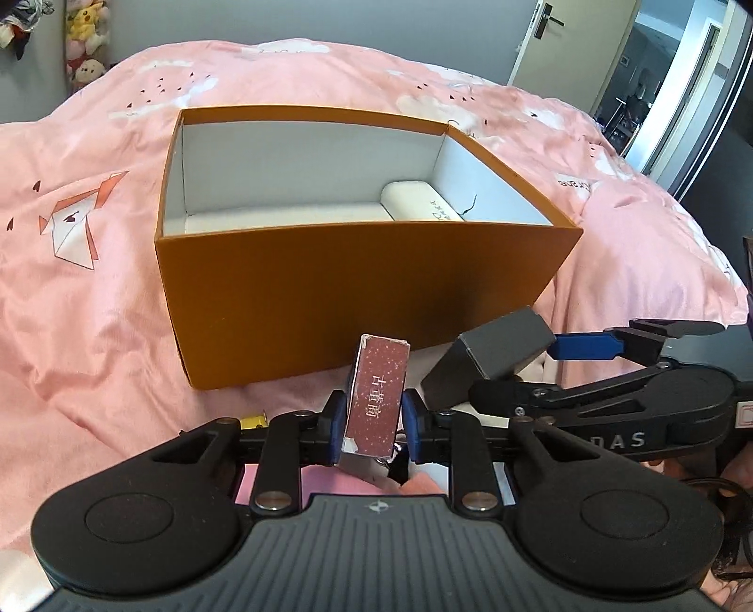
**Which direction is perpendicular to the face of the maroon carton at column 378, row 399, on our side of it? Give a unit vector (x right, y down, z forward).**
(0.14, -0.46, -0.88)

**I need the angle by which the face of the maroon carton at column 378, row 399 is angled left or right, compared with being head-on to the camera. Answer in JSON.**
{"direction": "right", "degrees": 8}

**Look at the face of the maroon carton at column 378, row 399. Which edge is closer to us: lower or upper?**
The lower edge.

